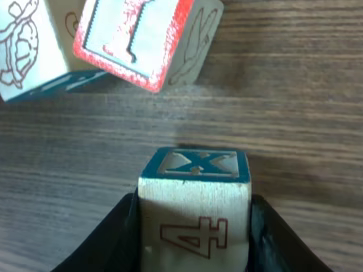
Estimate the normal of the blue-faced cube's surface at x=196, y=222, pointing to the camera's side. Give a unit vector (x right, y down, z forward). (-0.16, 0.23, -0.96)
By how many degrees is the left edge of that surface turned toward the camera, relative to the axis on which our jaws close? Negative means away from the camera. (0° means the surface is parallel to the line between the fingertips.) -6
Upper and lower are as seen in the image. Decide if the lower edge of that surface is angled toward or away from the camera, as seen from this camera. Away
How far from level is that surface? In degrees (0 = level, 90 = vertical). 11 degrees
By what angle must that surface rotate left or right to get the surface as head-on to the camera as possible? Turn it 7 degrees right
